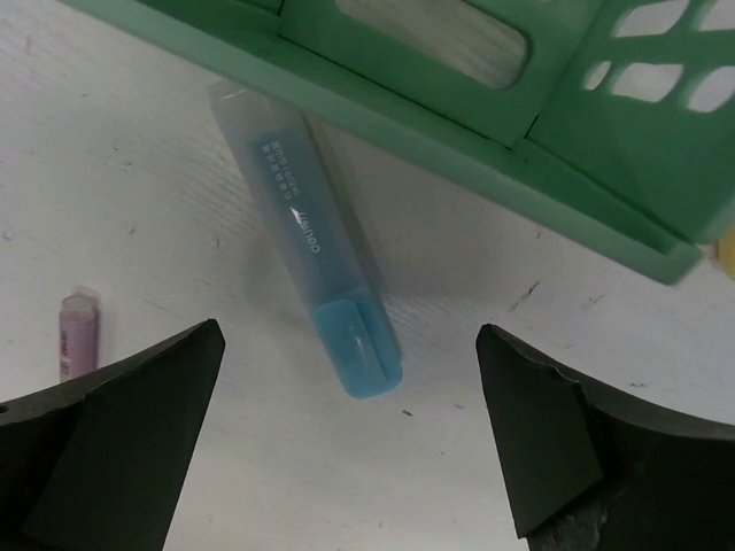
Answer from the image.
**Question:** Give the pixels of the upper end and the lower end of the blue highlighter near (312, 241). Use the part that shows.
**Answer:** (239, 74) and (380, 394)

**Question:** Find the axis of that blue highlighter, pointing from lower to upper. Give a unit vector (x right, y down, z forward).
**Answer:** x=-0.36, y=-0.88, z=-0.31

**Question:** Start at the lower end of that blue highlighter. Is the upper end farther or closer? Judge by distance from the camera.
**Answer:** Closer.

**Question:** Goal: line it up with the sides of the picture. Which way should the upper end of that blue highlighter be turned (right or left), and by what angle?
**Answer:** Turn it 24 deg right.

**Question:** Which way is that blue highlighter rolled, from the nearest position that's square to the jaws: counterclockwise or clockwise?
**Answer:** Counterclockwise.

